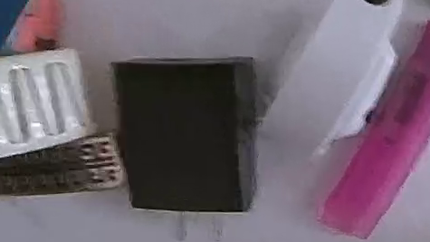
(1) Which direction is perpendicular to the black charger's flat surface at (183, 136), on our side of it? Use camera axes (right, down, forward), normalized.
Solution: x=-0.18, y=0.24, z=-0.95
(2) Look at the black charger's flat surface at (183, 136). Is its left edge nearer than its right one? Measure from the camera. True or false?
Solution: false
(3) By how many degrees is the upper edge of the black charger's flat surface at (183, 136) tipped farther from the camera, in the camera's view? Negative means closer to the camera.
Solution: -16
